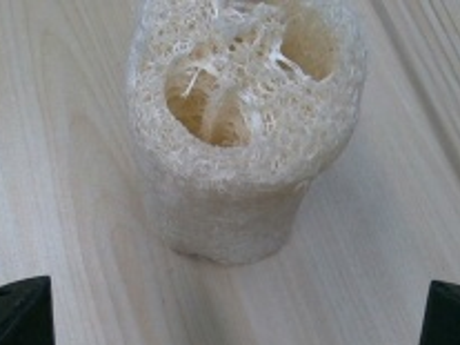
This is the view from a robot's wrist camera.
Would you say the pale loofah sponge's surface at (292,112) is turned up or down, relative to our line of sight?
Up

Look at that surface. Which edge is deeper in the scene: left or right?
Right

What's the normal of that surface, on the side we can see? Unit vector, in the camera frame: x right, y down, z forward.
[0.14, -0.23, -0.96]

